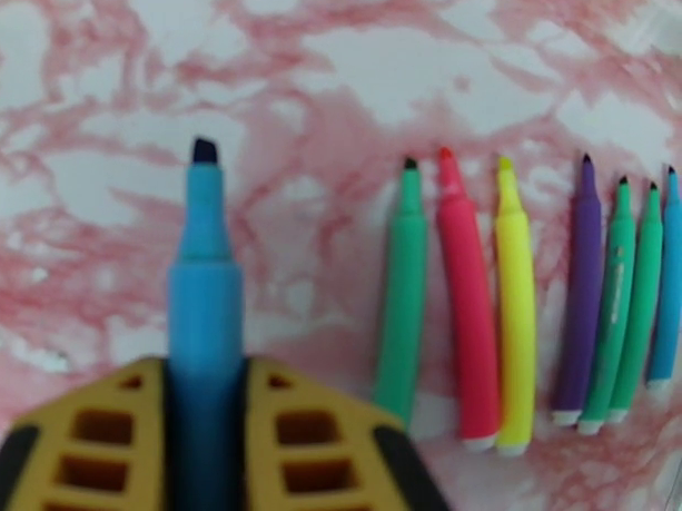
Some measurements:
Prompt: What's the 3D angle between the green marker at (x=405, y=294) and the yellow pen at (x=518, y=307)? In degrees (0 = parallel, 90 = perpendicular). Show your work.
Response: Ends: upper (x=409, y=158); lower (x=388, y=427)
Axis, lower to upper (right, down, forward): [0.07, -0.97, 0.23]
Other ends: upper (x=500, y=157); lower (x=513, y=455)
Other axis, lower to upper: [-0.02, -0.97, 0.23]
Result: 5°.

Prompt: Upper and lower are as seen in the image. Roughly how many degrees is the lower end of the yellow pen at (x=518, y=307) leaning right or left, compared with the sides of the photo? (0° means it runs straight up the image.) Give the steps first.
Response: Ends: lower (x=513, y=455); upper (x=500, y=157)
Result: Right by 2°.

